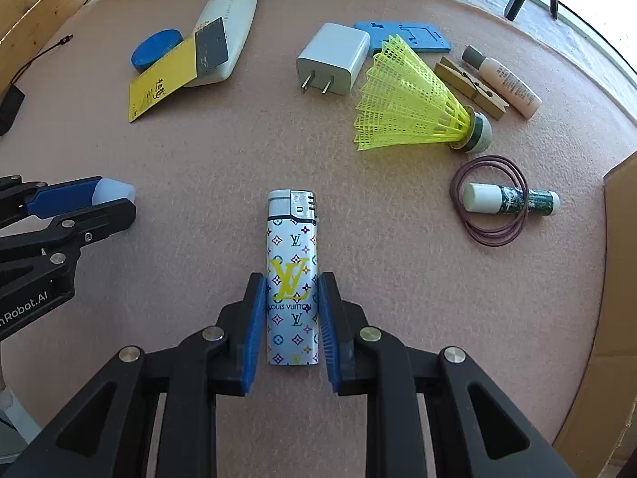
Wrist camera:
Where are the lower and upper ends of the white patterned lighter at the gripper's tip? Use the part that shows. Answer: [294, 365] and [291, 189]
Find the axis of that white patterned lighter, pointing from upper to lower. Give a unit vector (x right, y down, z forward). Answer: [0.04, 0.97, -0.24]
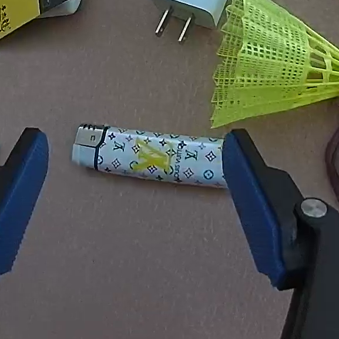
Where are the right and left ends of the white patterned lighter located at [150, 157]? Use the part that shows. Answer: [228, 165] and [73, 144]
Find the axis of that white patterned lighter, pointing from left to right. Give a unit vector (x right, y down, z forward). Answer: [0.96, 0.14, -0.23]
